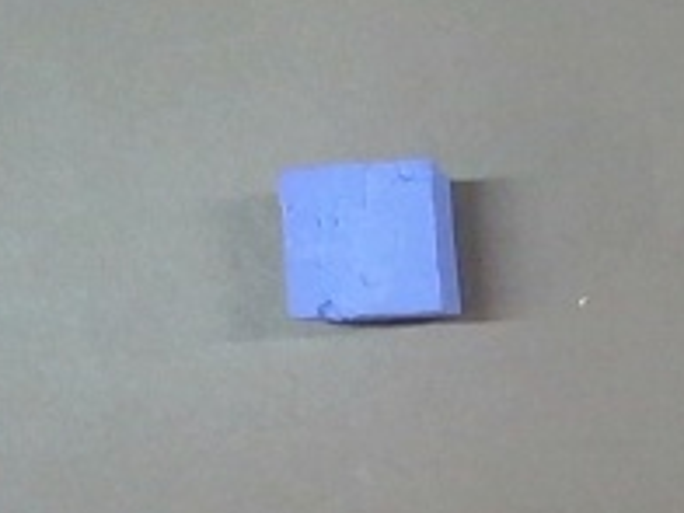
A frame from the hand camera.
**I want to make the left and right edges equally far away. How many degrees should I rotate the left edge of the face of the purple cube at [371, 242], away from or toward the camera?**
turn it toward the camera by 11°

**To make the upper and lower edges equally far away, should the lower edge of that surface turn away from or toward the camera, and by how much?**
turn it away from the camera by 5°

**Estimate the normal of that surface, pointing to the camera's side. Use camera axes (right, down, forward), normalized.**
[-0.21, -0.08, -0.97]

